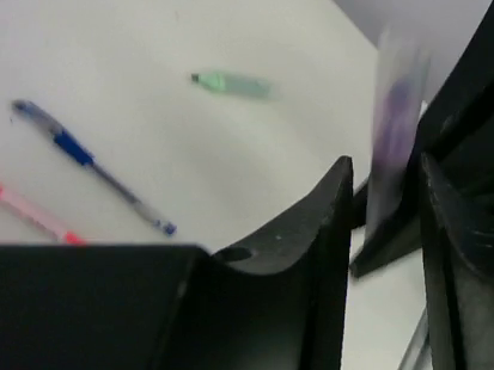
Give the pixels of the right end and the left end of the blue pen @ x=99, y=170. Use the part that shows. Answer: x=172, y=235 and x=17, y=98
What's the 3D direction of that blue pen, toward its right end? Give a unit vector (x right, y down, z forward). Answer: x=0.72, y=0.69, z=0.05
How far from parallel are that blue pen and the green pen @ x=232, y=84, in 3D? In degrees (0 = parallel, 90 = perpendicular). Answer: 50°.
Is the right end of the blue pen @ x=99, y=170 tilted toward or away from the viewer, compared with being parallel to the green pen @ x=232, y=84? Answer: Toward.
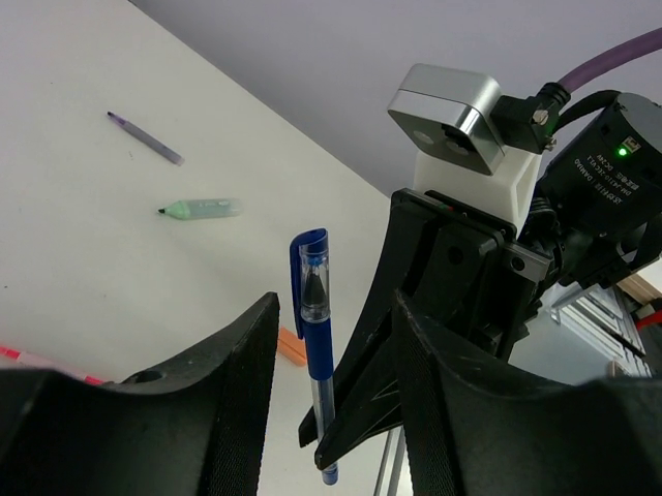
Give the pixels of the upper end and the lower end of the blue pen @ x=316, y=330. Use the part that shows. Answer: x=305, y=230 and x=327, y=438
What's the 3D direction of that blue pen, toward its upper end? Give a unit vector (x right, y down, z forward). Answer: x=-0.06, y=-0.86, z=-0.51
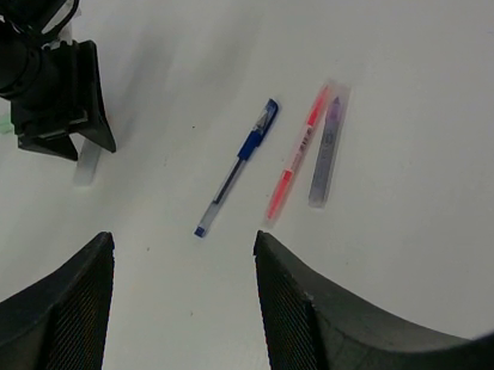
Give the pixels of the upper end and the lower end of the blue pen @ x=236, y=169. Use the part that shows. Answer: x=276, y=101 and x=197, y=236
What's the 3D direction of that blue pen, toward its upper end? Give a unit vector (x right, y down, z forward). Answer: x=0.49, y=-0.85, z=0.17
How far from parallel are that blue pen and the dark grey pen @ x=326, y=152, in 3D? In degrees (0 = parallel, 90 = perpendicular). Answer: 19°.
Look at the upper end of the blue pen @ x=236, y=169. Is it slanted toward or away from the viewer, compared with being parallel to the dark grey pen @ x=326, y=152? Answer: Toward.
